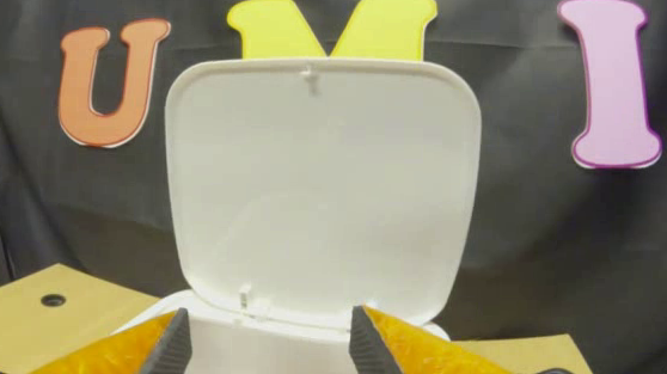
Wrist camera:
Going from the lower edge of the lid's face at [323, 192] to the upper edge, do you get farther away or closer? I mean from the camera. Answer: closer
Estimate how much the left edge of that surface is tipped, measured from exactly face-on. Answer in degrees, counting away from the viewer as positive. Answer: 13
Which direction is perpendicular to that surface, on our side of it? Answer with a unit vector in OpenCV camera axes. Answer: x=-0.19, y=0.27, z=-0.94
